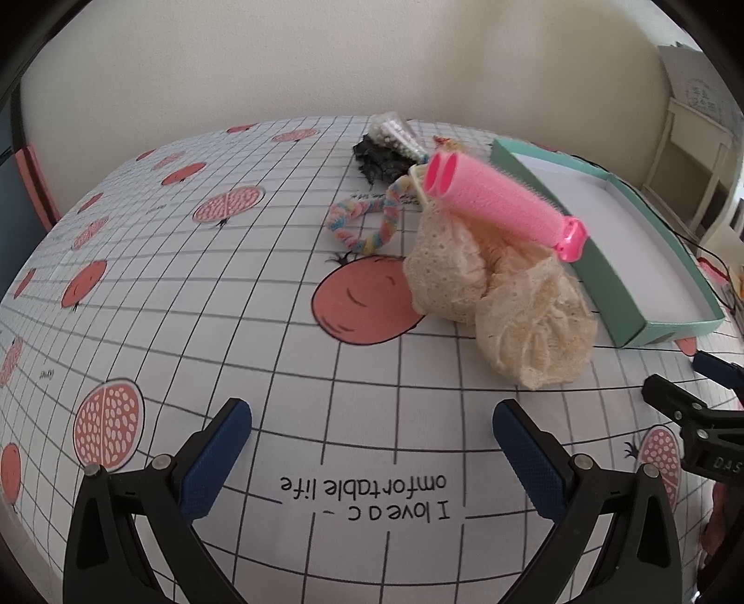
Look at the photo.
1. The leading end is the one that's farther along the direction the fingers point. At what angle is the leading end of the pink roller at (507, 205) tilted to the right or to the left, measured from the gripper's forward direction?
70 degrees right
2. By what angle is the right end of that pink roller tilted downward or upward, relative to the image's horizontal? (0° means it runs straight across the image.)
27 degrees down
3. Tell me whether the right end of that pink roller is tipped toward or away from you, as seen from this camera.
Away
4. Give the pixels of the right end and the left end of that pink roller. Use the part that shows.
(584, 250) and (426, 169)
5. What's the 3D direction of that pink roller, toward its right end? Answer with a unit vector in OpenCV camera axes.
(0.92, 0.11, 0.38)
